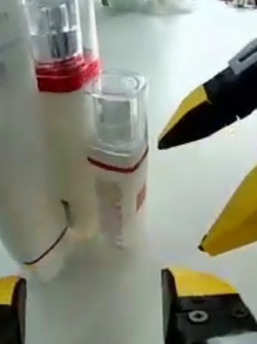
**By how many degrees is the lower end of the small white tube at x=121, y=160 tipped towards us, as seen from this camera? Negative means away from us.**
-40

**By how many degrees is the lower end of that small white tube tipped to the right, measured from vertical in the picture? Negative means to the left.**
0

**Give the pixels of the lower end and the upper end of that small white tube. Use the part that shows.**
x=119, y=248 and x=120, y=71

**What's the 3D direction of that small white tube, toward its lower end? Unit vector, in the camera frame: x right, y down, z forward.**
[-0.02, 0.78, 0.62]

